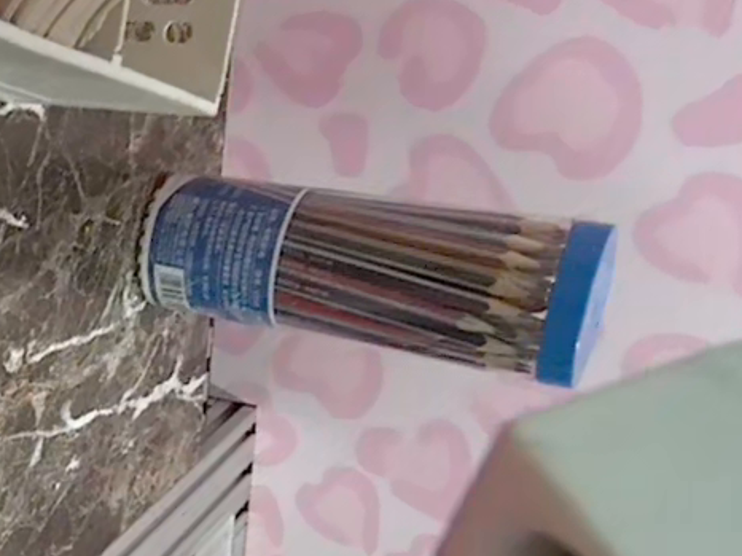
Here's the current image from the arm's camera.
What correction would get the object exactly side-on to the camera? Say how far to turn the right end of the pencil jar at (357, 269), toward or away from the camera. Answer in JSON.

{"turn": "away", "degrees": 15}

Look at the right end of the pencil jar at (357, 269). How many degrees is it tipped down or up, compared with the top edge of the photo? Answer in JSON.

{"direction": "down", "degrees": 9}

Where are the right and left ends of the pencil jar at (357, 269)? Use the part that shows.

(603, 310) and (141, 234)

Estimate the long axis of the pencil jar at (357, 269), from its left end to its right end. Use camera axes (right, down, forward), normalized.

[0.95, 0.19, -0.23]

